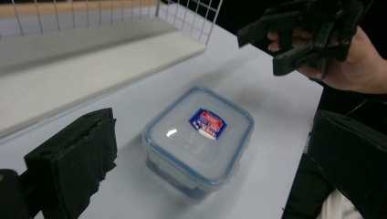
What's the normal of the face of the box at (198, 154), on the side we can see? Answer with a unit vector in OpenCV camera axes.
(0.27, -0.70, -0.66)

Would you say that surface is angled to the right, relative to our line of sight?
yes

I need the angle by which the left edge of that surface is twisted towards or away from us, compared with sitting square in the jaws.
towards by 16 degrees

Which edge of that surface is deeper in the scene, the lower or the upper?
upper

